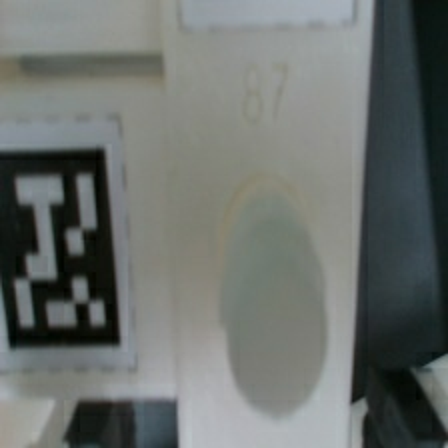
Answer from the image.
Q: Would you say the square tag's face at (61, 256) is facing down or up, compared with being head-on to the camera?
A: down
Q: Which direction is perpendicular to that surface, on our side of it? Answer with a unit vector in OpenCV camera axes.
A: [-0.03, 0.32, -0.95]
